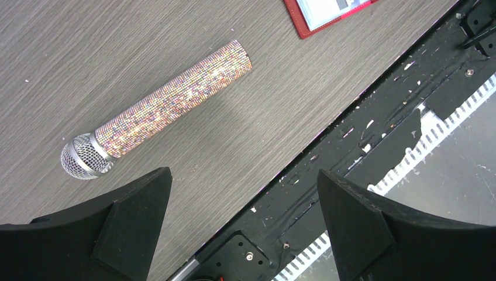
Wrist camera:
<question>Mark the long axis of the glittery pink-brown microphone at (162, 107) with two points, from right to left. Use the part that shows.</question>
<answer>(245, 52) and (66, 171)</answer>
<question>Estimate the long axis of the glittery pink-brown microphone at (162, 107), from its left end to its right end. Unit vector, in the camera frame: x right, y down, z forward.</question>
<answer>[0.82, -0.56, 0.06]</answer>
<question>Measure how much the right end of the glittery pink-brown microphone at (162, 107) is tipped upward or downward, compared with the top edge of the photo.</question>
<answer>34 deg upward</answer>
